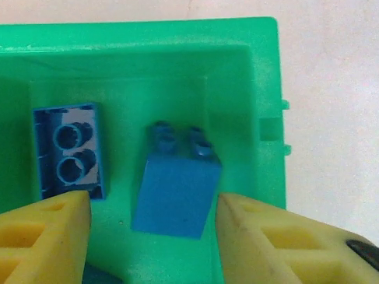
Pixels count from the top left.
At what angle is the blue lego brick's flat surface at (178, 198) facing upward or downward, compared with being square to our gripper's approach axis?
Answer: up by 21°
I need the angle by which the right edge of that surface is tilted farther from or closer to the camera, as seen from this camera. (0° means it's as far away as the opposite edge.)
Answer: farther by 4°
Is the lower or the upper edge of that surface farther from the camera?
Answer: lower
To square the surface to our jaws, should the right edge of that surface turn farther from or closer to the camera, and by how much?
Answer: turn it farther from the camera by 1°
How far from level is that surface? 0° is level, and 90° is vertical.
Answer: 8°
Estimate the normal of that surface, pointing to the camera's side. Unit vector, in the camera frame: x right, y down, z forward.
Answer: x=0.09, y=0.24, z=-0.97
